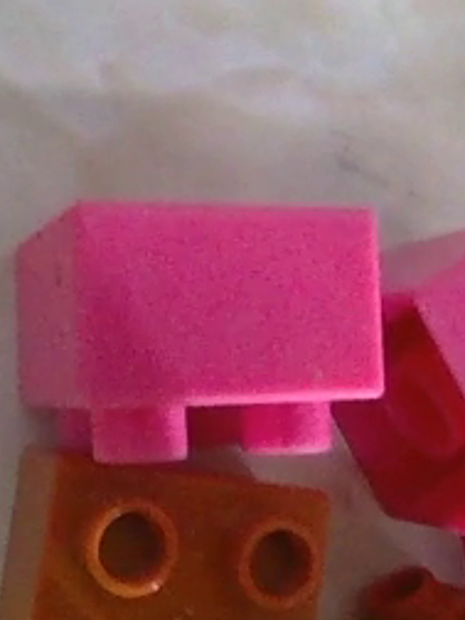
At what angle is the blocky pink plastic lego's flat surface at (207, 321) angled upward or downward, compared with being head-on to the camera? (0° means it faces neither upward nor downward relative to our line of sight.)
5 degrees upward.
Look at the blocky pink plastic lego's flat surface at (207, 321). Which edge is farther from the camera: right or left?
The right edge.
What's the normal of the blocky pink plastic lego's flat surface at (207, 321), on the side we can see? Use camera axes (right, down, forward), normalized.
[0.37, -0.10, -0.92]
